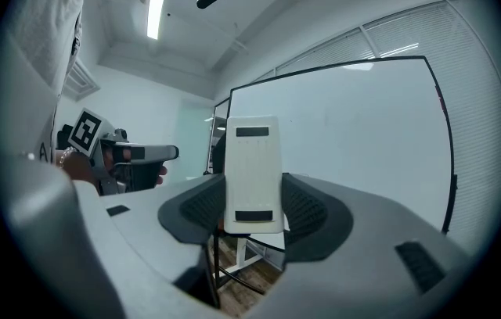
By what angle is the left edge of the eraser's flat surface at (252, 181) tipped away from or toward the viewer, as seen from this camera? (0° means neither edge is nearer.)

8° away

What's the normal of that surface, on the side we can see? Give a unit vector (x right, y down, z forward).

(-0.15, -0.05, -0.99)

